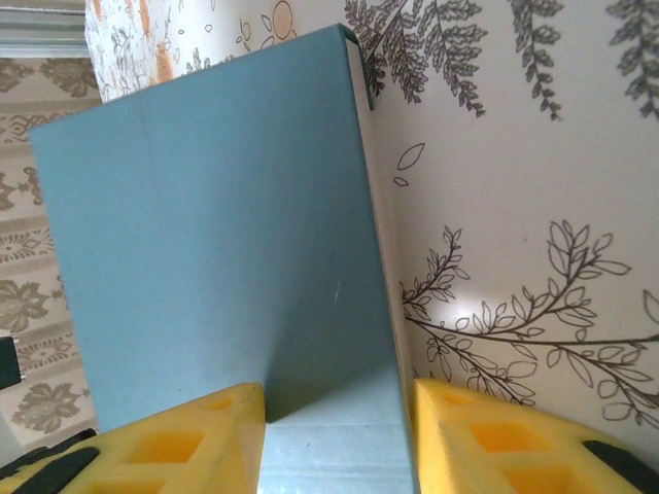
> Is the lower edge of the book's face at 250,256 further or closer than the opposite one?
Further.
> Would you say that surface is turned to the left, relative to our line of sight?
Yes.
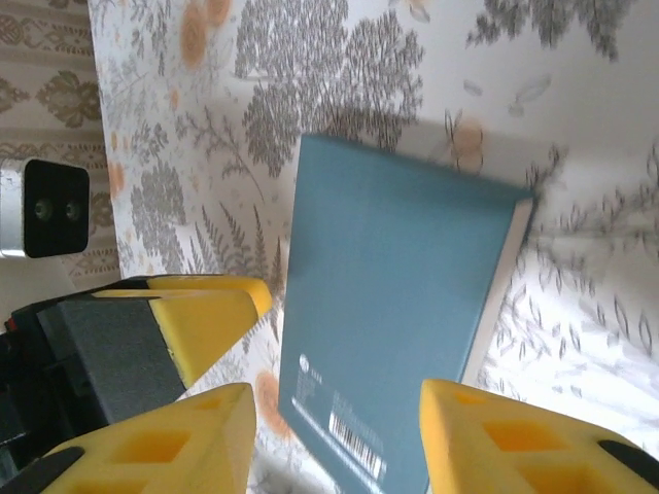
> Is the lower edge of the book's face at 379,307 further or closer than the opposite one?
Further.
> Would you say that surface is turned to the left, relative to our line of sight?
Yes.
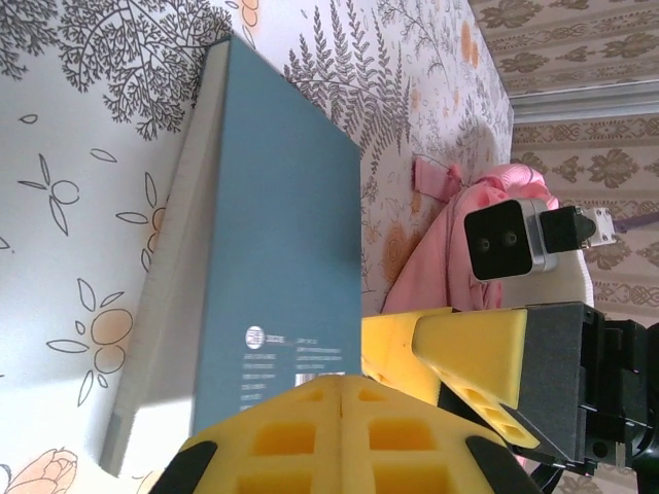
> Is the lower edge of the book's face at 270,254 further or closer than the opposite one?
Closer.
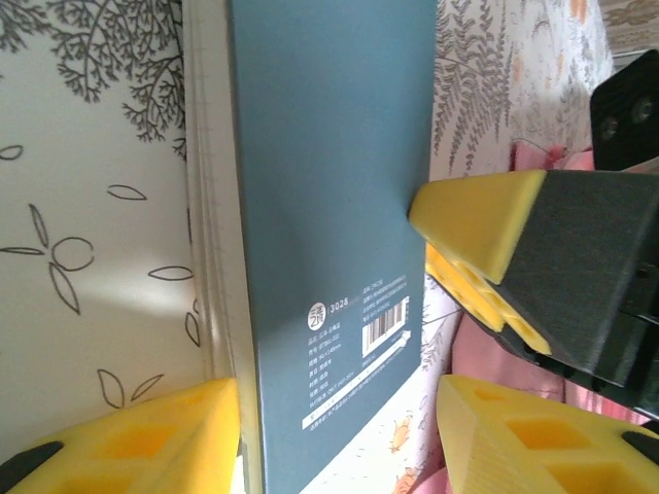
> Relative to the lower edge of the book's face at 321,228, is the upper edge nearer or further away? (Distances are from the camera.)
Nearer.
